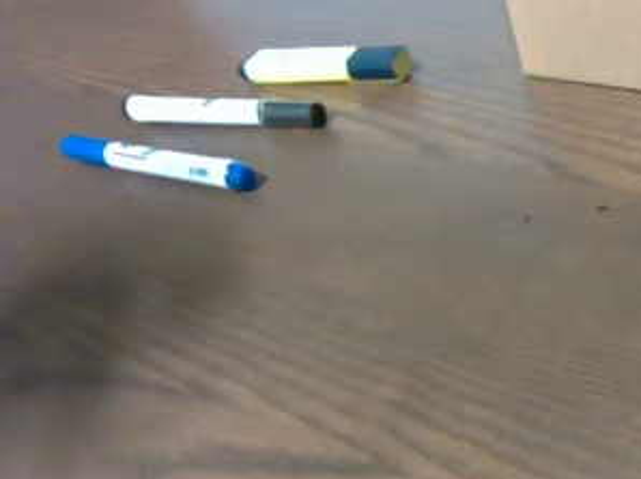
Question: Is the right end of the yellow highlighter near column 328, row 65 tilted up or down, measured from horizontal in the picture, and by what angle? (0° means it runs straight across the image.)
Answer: 2° up

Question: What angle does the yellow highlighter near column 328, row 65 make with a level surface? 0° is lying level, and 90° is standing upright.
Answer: 2°

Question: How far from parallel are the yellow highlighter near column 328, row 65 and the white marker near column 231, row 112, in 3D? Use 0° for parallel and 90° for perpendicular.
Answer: 2°

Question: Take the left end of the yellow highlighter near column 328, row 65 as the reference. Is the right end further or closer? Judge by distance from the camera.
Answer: closer

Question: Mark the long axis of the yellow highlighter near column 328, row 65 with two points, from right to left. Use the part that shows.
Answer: column 411, row 62 and column 238, row 67

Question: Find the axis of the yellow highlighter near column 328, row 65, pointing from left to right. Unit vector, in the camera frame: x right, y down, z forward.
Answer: x=0.78, y=-0.01, z=-0.63

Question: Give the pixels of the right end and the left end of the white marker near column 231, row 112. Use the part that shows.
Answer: column 325, row 114 and column 124, row 108

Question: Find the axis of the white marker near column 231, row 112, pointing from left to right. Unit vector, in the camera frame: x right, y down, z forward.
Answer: x=0.79, y=0.02, z=-0.62

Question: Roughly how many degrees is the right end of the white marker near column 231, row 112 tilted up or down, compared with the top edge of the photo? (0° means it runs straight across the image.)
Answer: 2° down

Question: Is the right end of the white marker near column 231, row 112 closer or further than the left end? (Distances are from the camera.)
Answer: closer

